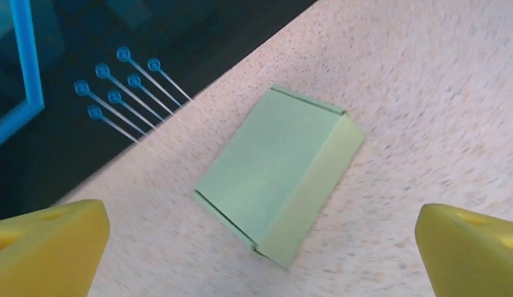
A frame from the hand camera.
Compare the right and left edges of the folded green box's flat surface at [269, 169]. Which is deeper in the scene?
The left edge
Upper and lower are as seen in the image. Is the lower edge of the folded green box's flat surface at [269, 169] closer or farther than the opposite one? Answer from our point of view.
Closer
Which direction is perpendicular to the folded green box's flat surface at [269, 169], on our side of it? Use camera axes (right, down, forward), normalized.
(-0.48, -0.45, -0.75)
